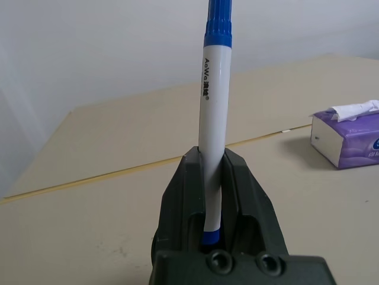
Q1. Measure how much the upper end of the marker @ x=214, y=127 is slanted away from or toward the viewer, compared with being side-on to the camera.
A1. toward by 5 degrees

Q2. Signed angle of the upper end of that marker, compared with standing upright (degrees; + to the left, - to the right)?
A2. -9

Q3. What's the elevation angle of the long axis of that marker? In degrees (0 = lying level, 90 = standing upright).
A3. 67 degrees

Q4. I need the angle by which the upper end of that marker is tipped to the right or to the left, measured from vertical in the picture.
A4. right by 2 degrees

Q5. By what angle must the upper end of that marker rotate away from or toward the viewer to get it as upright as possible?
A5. turn it toward the viewer by 21 degrees

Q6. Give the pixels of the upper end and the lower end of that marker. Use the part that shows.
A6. x=217, y=0 and x=210, y=245

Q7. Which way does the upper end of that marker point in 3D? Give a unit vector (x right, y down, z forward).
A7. (0.01, -0.99, -0.14)

